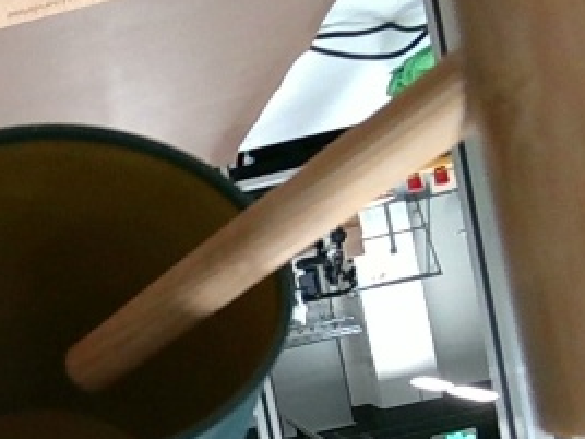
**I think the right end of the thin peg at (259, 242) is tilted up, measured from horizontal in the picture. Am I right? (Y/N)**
Y

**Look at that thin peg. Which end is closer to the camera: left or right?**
the right end

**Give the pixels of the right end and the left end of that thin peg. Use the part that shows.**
(481, 81) and (71, 380)

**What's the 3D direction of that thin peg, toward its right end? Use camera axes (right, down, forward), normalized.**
[0.74, -0.54, -0.41]

